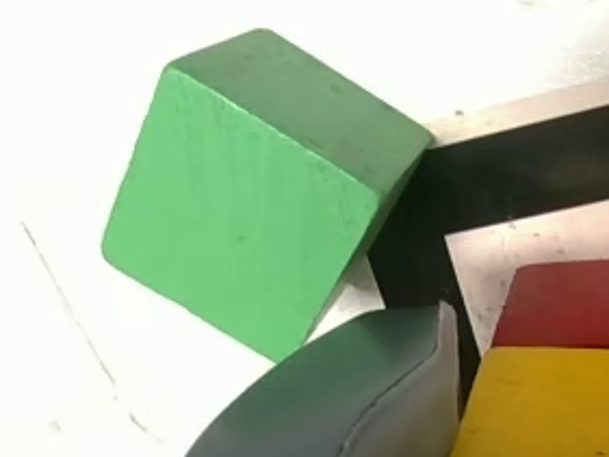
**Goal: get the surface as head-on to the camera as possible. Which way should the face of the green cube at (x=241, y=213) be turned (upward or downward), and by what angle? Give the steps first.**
Normal (right, down, forward): [-0.30, 0.33, -0.89]
Result: Turn it 20° up

